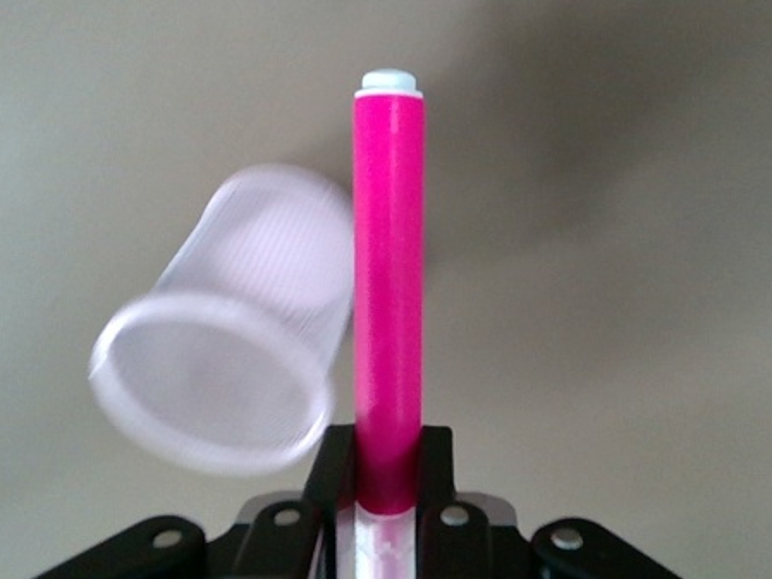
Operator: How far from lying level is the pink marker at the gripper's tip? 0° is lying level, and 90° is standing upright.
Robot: 25 degrees
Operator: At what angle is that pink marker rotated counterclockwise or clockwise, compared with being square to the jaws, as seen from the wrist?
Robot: clockwise by 2 degrees
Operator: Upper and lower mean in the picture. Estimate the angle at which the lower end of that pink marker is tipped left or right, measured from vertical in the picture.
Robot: 0 degrees
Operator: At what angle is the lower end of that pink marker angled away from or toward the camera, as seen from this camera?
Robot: away from the camera by 18 degrees
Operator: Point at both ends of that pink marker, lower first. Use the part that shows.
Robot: column 387, row 514 and column 390, row 69
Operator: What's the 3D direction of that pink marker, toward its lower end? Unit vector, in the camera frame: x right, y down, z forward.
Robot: [0.00, 0.96, 0.28]
